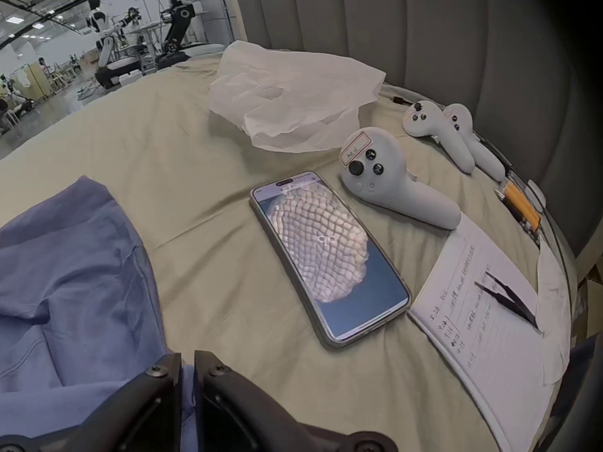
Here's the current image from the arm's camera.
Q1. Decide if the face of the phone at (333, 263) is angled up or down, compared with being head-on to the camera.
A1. up

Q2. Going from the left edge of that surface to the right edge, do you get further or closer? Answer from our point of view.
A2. further

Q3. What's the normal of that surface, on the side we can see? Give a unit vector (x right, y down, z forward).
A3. x=0.08, y=-0.65, z=-0.76

